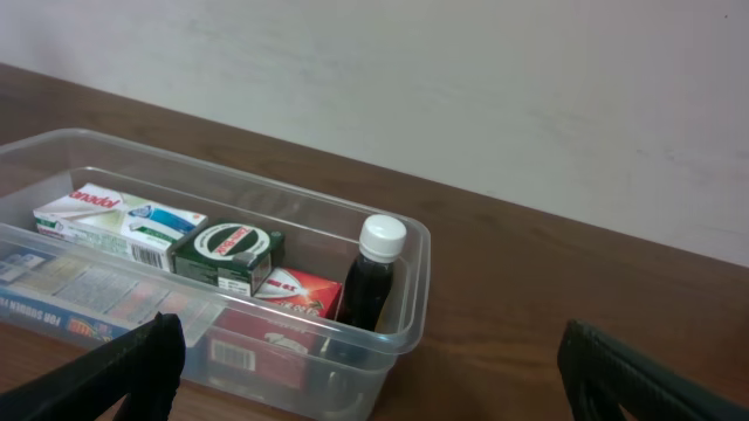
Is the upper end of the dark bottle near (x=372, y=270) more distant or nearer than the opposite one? nearer
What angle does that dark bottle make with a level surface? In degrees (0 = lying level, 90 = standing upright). 81 deg
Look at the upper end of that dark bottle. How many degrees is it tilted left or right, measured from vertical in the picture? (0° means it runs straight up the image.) 17 deg right
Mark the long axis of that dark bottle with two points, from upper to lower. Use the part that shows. (x=389, y=216) and (x=355, y=326)
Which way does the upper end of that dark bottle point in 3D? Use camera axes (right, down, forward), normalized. [0.26, -0.89, -0.37]
